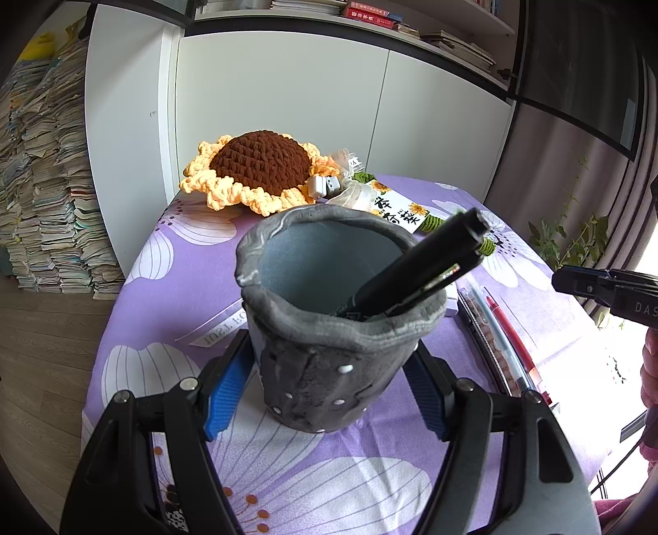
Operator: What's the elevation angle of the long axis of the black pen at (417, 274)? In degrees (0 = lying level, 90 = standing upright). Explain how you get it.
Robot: Ends: right (489, 224); left (341, 322)
Axis, left to right (right, down, forward): [0.64, -0.53, -0.56]
Up: [0.14, -0.76, -0.63]
Result: 58°
